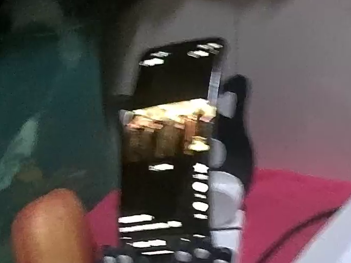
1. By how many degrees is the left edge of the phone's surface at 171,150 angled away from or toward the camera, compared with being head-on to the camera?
Away by 22 deg.
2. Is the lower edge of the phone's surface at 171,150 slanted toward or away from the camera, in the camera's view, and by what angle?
Toward by 18 deg.
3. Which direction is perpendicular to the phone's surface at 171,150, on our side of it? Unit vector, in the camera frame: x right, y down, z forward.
(-0.35, -0.34, -0.87)
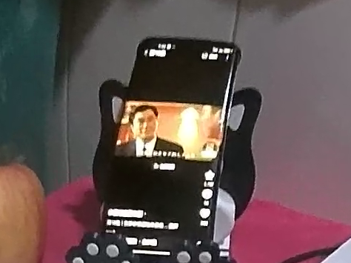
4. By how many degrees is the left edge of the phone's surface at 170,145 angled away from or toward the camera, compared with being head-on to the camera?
Away by 7 deg.
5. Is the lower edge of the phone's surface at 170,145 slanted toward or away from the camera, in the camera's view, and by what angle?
Toward by 23 deg.
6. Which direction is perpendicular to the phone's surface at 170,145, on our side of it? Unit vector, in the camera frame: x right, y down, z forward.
(-0.10, -0.42, -0.90)
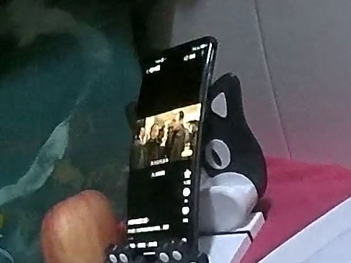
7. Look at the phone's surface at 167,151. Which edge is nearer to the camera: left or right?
Right.
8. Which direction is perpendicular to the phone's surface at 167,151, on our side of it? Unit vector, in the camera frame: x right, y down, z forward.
(-0.67, -0.25, -0.70)
